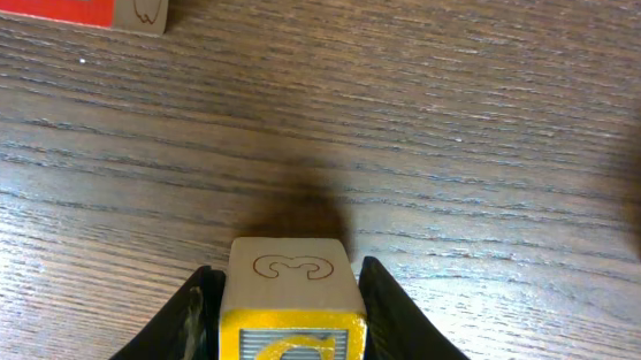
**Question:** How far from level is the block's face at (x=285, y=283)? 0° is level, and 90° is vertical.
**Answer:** 87 degrees

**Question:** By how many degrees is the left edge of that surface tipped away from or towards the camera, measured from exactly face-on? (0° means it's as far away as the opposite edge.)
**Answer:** 2 degrees towards the camera

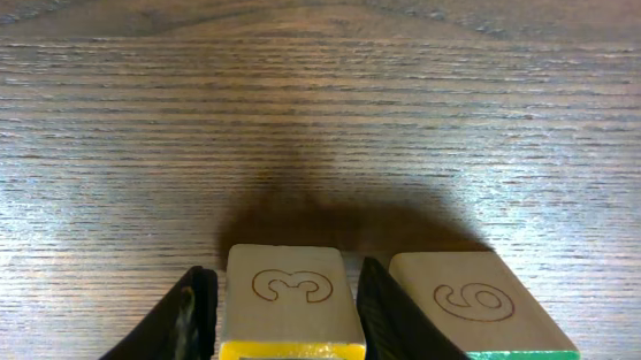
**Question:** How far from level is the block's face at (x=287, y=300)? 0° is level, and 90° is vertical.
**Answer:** 86 degrees

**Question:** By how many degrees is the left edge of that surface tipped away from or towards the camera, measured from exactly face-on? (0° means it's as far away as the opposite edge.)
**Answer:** 4 degrees towards the camera

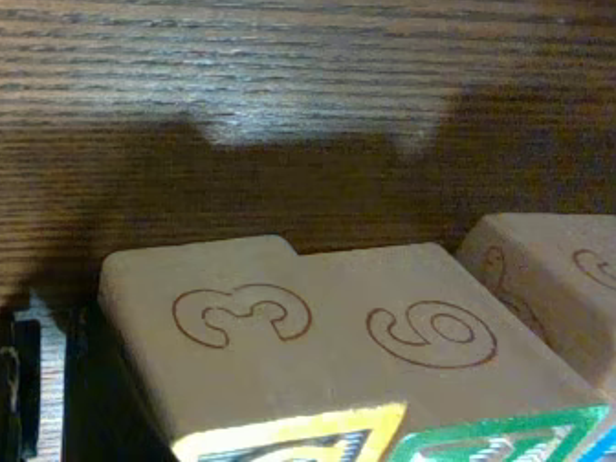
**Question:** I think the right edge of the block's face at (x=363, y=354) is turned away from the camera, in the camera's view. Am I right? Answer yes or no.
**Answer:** yes

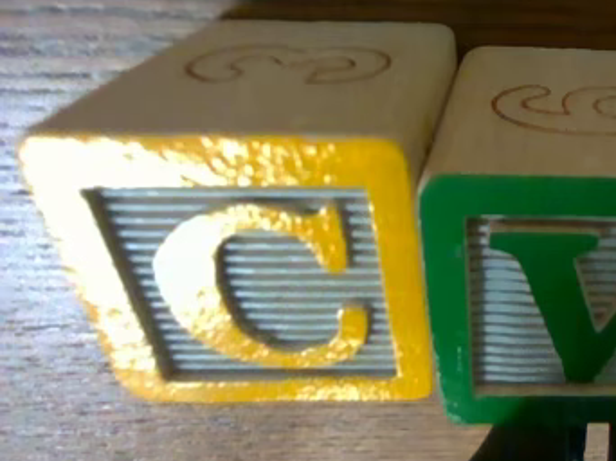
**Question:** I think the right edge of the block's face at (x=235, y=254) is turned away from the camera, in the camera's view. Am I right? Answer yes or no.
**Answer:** no

